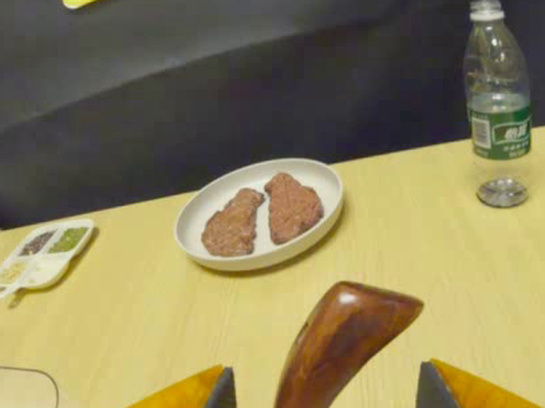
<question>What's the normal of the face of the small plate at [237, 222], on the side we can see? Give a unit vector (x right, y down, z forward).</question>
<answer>(-0.34, -0.75, -0.57)</answer>
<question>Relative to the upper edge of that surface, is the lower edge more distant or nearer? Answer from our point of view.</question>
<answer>nearer</answer>
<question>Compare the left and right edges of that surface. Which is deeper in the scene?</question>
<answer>left</answer>
